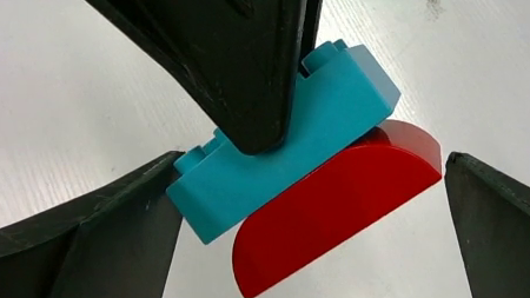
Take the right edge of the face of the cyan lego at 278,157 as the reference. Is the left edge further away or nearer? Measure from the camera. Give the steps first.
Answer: Normal (right, down, forward): x=-0.27, y=0.20, z=-0.94
Result: Further away.
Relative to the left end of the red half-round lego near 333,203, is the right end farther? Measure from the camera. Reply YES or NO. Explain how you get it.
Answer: Ends: right 430,133; left 231,277
Axis, left to right (right, down, forward): x=0.73, y=-0.58, z=-0.38
Result: NO
